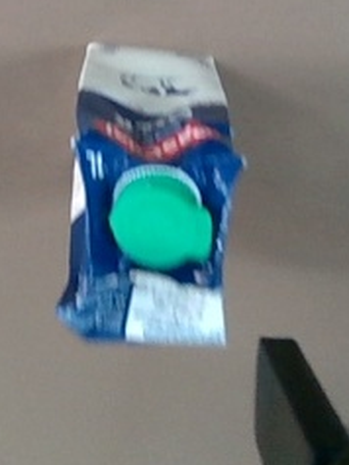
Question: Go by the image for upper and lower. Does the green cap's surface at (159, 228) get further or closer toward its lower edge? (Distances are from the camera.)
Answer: Further

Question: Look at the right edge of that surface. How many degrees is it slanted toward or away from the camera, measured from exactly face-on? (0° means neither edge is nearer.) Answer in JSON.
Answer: {"direction": "toward", "degrees": 8}

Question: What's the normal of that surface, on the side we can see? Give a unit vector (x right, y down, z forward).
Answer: [-0.11, 0.42, -0.90]

